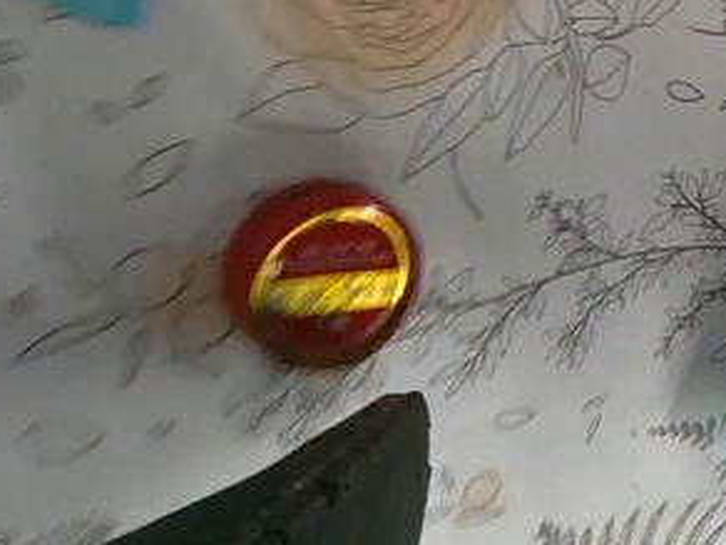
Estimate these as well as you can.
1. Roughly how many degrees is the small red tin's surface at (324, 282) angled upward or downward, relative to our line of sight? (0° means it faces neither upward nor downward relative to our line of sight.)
Down by 26 deg
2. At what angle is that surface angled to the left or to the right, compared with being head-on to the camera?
Right by 28 deg
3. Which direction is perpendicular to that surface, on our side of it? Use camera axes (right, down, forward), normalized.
(0.46, 0.39, -0.80)
